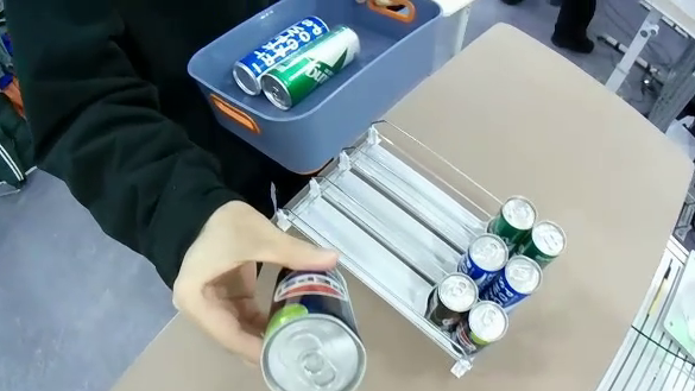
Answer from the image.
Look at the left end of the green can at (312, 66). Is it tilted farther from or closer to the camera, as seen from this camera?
Closer to the camera.

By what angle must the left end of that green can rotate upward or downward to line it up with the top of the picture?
Turn it 36 degrees upward.

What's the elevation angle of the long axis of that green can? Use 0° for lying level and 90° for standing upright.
1 degree.

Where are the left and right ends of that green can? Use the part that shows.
(268, 99) and (356, 35)

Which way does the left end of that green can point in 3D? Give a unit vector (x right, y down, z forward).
(-0.65, 0.65, -0.39)

